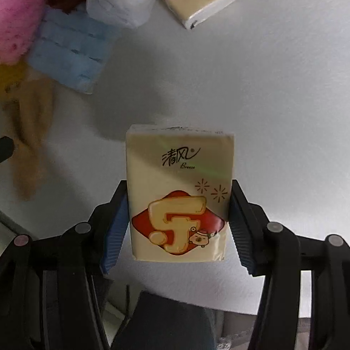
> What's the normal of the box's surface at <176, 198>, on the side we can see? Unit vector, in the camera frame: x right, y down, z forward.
x=-0.03, y=0.25, z=-0.97
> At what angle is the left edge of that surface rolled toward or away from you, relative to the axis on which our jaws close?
Away from me by 1°
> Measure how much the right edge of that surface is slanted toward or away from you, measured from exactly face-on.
Toward me by 2°
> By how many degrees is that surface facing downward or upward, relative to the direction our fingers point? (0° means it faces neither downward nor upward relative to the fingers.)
Upward by 12°
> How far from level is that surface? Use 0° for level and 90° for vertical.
12°
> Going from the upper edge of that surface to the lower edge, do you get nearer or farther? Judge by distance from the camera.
Farther
